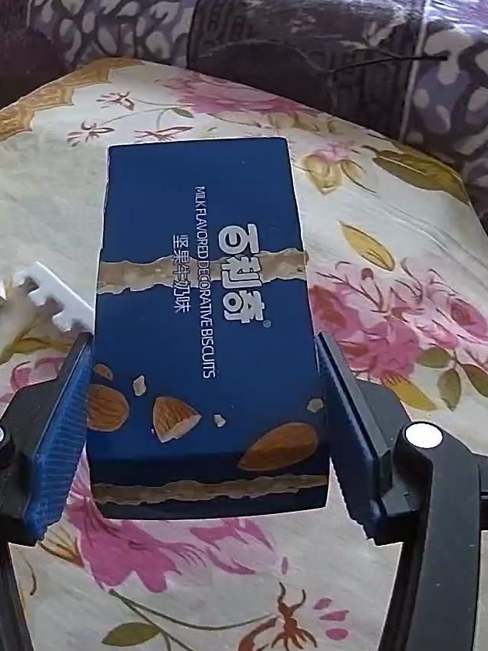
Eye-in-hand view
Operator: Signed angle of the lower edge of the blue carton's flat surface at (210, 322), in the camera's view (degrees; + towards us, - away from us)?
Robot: 20
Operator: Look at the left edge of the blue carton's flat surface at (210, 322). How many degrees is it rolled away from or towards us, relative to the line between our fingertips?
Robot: 3 degrees away
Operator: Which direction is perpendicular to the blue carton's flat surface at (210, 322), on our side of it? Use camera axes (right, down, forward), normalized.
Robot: (0.02, -0.34, -0.94)
